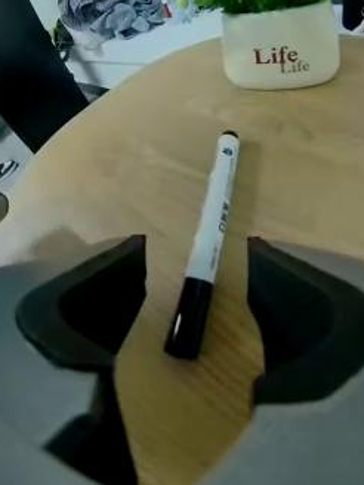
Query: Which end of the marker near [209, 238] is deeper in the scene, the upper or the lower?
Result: upper
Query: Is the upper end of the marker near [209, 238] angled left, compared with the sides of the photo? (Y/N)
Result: N
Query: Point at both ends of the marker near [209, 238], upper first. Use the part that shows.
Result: [231, 131] and [179, 358]
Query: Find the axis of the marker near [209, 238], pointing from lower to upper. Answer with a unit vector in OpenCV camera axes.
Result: (0.27, -0.93, 0.26)
